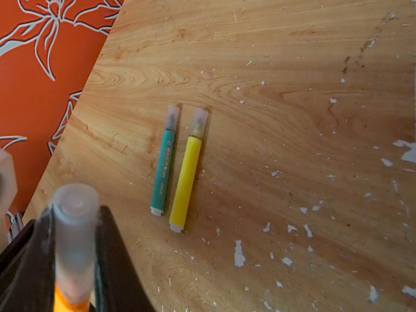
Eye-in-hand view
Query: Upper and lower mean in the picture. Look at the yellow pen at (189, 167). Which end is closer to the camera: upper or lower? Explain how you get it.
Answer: Ends: upper (202, 108); lower (174, 231)
Axis, lower to upper (right, down, forward): [0.25, -0.94, 0.21]
Result: the lower end
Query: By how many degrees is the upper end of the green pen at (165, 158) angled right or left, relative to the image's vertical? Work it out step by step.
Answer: Ends: upper (174, 105); lower (156, 215)
Result: right by 9°
